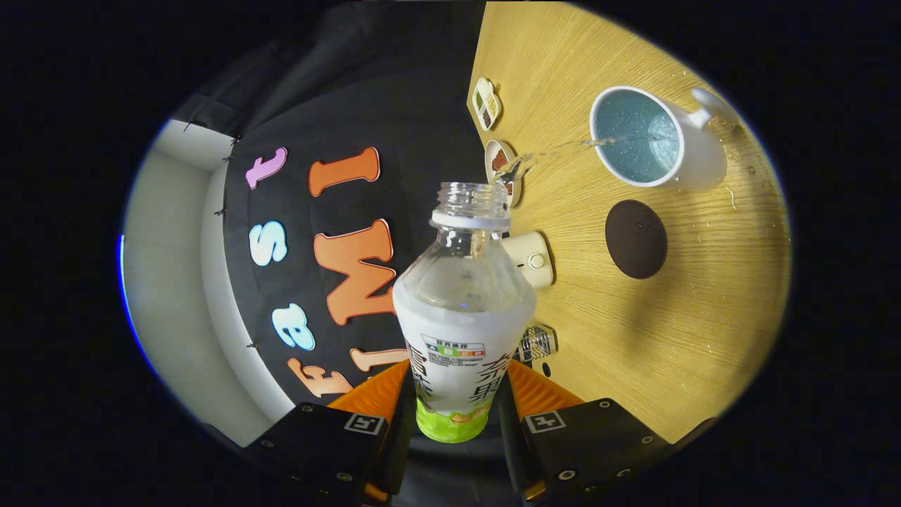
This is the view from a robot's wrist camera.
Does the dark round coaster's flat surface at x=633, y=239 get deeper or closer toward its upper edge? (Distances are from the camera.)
Closer.
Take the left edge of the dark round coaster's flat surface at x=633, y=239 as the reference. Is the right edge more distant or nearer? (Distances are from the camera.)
Nearer.
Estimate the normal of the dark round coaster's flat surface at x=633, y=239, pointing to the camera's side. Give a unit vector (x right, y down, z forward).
[-0.97, 0.20, -0.12]
